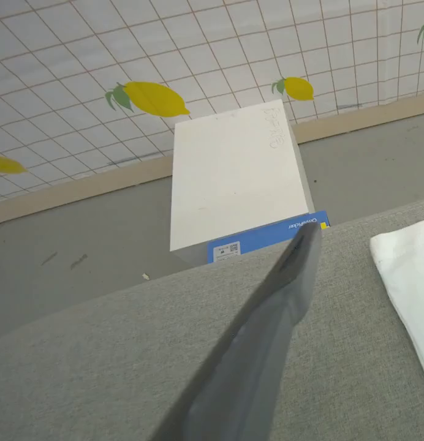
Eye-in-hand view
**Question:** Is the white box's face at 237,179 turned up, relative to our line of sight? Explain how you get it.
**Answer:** Normal (right, down, forward): [-0.44, -0.47, -0.77]
Result: Yep

